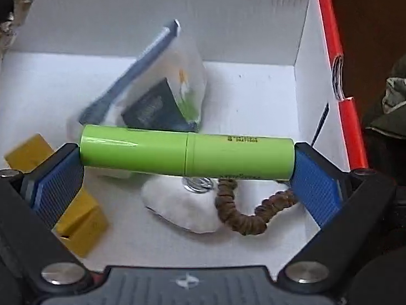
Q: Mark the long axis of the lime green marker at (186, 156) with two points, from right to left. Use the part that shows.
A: (294, 162) and (79, 145)
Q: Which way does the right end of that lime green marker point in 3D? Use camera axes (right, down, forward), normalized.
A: (1.00, 0.07, 0.04)
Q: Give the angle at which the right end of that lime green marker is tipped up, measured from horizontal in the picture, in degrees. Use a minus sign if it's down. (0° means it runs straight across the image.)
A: -4
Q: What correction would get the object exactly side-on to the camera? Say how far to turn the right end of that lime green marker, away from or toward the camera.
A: 0 degrees
